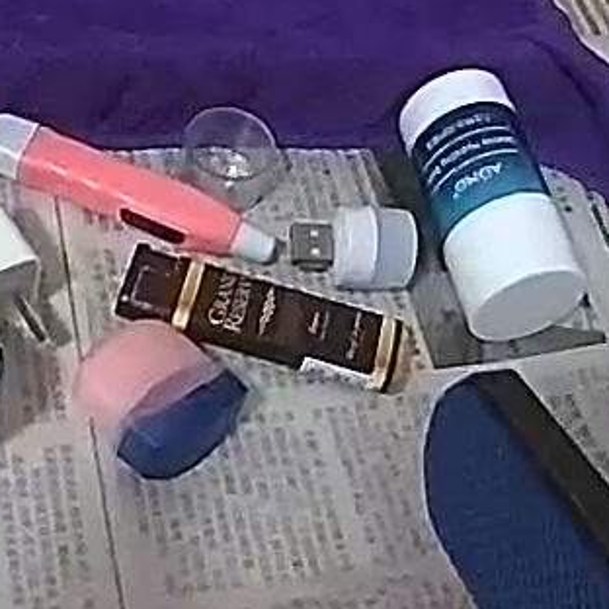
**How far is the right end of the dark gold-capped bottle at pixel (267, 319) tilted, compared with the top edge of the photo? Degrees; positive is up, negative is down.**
-16

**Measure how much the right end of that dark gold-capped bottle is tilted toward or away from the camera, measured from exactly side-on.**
5 deg away

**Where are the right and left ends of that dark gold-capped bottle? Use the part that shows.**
(413, 360) and (121, 275)

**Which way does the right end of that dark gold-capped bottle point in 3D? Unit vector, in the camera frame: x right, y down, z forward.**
[0.95, 0.28, 0.11]

